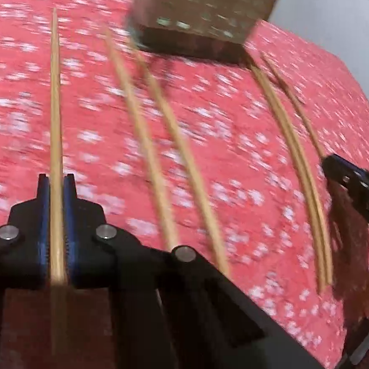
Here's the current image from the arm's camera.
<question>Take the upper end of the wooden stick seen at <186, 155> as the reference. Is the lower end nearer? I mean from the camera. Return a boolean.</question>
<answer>True</answer>
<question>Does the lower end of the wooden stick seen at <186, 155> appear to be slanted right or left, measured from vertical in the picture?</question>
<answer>Right</answer>
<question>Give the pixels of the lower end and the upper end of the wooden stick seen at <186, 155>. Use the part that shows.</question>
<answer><226, 277> and <127, 38></answer>
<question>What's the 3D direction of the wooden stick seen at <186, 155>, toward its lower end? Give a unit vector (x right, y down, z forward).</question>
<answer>x=0.36, y=0.89, z=-0.27</answer>
